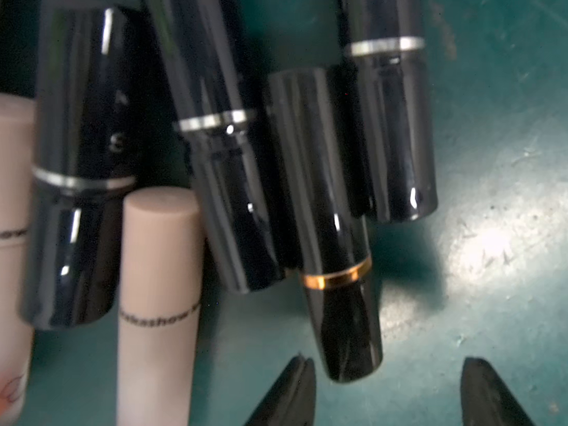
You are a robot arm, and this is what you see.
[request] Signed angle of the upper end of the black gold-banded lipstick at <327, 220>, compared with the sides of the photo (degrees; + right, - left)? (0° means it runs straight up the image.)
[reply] -10
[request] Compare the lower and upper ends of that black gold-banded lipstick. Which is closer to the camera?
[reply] the upper end
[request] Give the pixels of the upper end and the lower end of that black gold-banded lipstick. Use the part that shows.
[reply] <300, 68> and <356, 379>
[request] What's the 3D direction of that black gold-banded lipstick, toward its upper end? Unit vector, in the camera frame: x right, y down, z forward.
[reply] x=-0.21, y=-0.95, z=-0.24
